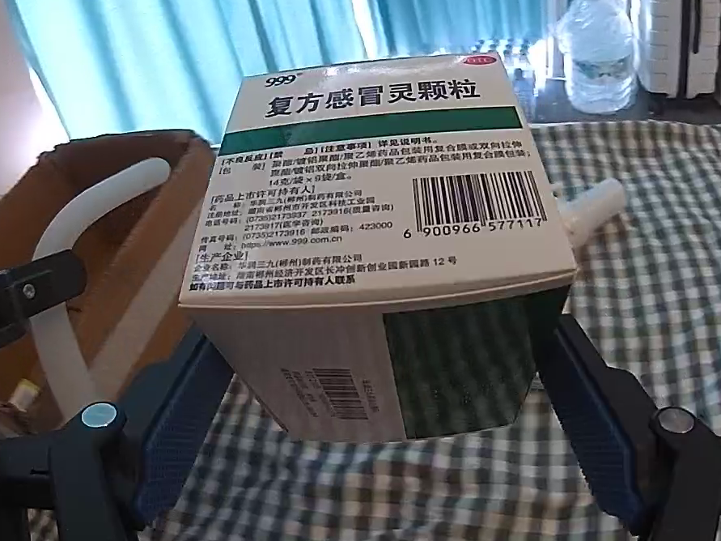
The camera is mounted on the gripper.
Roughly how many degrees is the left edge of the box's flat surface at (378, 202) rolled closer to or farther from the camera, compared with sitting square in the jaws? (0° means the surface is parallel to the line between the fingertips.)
8° farther.
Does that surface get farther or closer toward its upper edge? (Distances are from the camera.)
Farther.
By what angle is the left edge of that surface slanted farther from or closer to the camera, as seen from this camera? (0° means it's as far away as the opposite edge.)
11° farther.
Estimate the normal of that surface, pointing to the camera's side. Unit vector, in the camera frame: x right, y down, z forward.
x=-0.18, y=-0.50, z=-0.85
